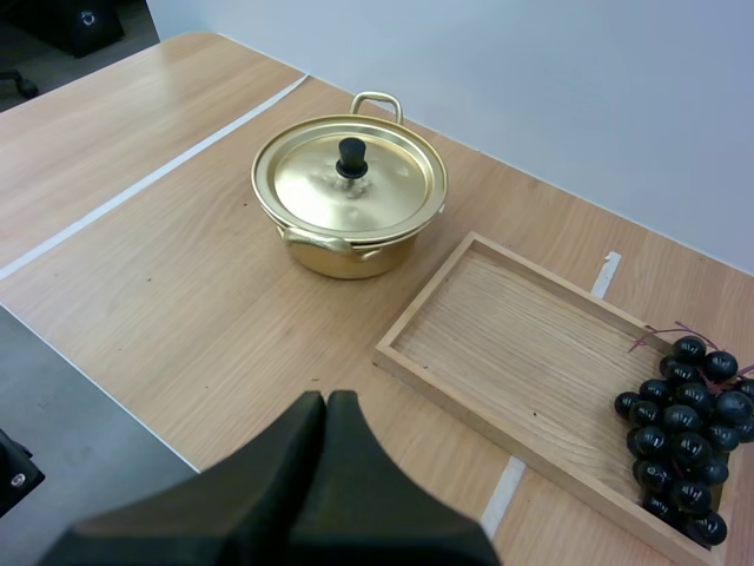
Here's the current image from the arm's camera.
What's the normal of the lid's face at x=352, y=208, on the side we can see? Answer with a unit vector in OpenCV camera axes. x=0.06, y=-0.62, z=-0.78
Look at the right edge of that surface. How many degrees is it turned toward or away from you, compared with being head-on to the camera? 2 deg away from me
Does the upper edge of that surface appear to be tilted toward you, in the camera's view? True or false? False
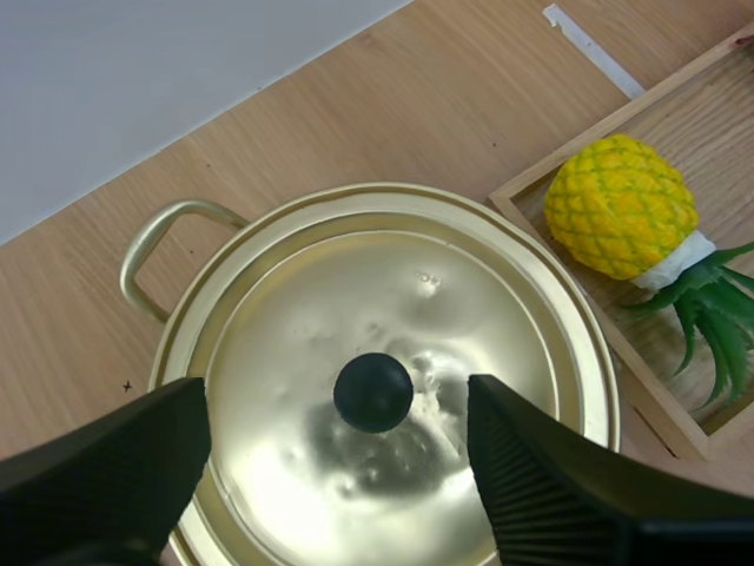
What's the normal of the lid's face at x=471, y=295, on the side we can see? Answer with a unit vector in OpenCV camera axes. x=-0.07, y=-0.27, z=-0.96
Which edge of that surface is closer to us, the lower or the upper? The lower edge
